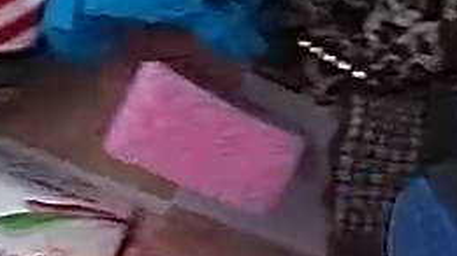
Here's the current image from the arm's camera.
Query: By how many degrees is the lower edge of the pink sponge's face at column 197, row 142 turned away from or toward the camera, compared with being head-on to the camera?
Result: 7 degrees away from the camera
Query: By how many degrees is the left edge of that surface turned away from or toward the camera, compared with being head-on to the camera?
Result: 0 degrees
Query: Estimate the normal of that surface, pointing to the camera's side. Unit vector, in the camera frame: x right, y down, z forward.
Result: [0.04, 0.11, -0.99]
